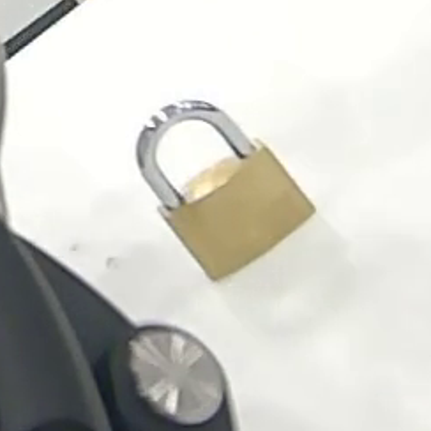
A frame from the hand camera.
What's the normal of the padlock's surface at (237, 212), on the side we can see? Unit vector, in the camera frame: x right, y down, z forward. x=0.31, y=0.33, z=-0.89
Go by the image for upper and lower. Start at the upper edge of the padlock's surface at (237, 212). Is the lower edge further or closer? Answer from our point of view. Further
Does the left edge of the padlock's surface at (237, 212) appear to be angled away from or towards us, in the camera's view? Towards
